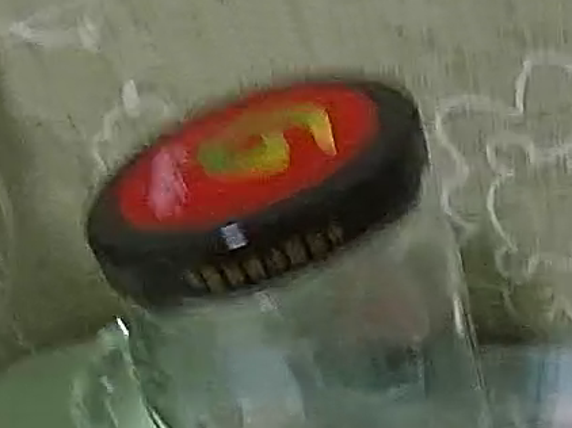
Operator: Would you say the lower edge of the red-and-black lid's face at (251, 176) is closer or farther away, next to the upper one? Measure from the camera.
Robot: Closer.
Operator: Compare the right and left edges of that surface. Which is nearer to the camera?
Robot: Right.
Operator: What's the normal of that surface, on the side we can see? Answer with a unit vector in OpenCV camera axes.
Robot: x=-0.30, y=-0.81, z=-0.50
